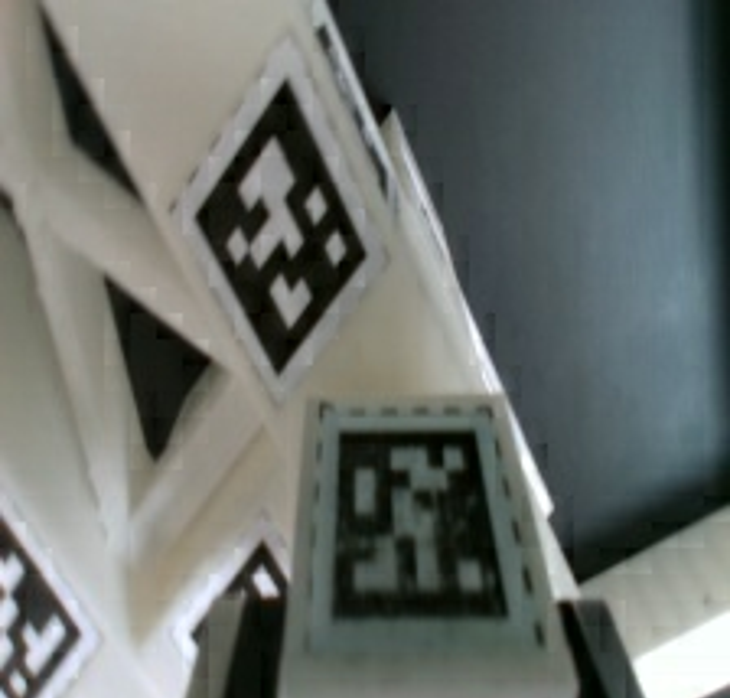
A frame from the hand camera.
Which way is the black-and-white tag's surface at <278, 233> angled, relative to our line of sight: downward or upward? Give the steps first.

Normal (right, down, forward): [-0.04, 0.36, -0.93]
Result: Down

